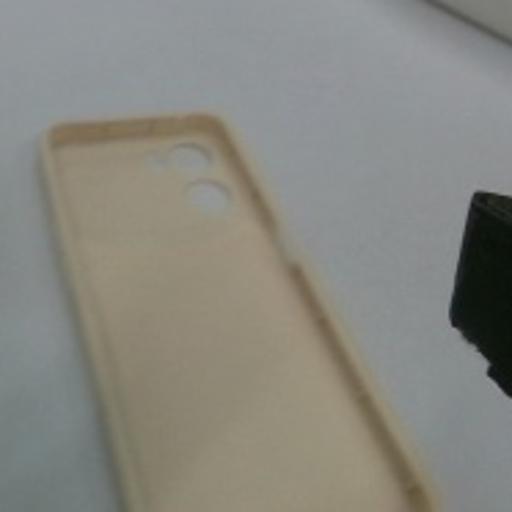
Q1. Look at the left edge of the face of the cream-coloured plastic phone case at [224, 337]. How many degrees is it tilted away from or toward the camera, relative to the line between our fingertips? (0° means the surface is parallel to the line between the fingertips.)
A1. 8° toward

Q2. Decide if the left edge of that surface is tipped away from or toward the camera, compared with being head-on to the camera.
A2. toward

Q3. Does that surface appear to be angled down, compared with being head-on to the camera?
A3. no

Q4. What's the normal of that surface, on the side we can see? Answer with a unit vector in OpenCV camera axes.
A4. x=0.30, y=-0.60, z=-0.74

